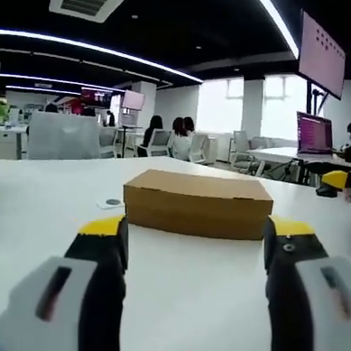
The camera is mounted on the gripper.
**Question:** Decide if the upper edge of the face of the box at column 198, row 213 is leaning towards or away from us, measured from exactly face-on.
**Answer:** towards us

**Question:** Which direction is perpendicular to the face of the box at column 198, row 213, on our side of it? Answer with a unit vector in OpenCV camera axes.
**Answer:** [-0.21, 0.30, -0.93]

